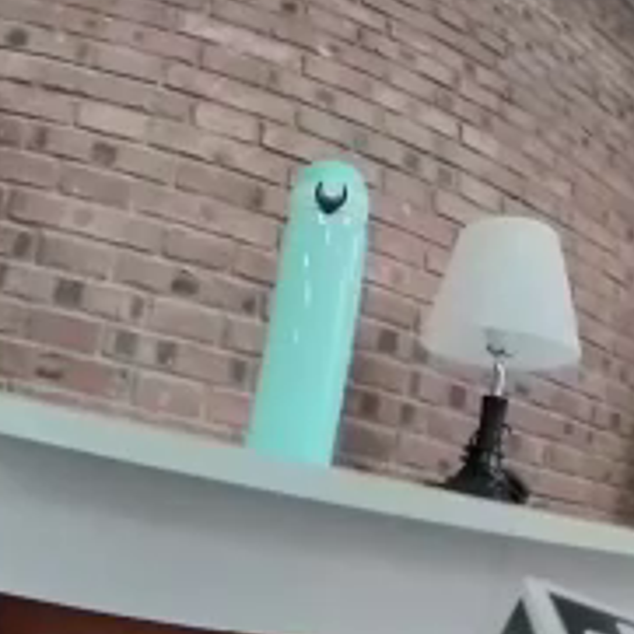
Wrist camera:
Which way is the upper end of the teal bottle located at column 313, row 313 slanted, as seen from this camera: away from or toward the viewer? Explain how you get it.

Ends: upper column 330, row 161; lower column 288, row 458
Axis, lower to upper (right, down, forward): x=0.14, y=-0.97, z=0.18
Result: away from the viewer

